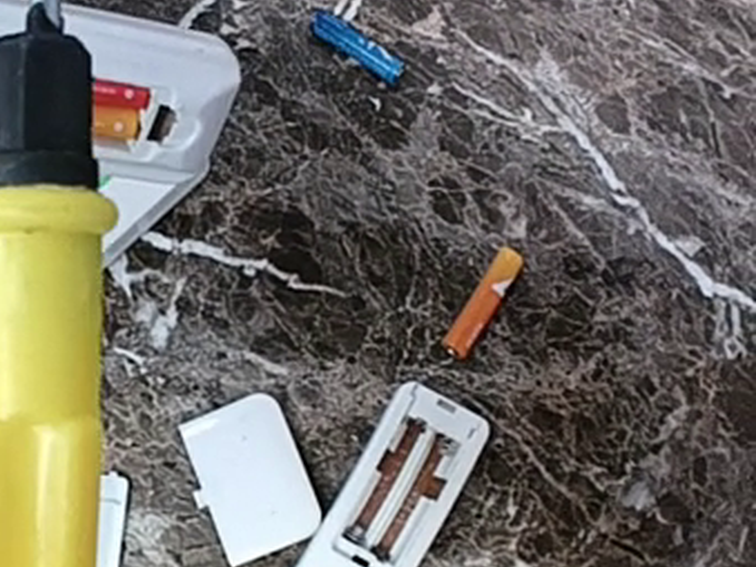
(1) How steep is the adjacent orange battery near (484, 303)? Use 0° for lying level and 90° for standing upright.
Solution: 1°.
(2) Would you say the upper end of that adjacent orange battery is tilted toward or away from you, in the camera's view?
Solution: Away.
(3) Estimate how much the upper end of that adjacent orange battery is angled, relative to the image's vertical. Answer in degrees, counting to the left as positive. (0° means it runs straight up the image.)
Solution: -32
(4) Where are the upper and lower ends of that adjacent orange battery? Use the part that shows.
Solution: (515, 251) and (451, 354)
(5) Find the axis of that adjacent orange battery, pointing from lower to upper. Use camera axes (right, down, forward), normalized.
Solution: [0.56, -0.79, 0.23]
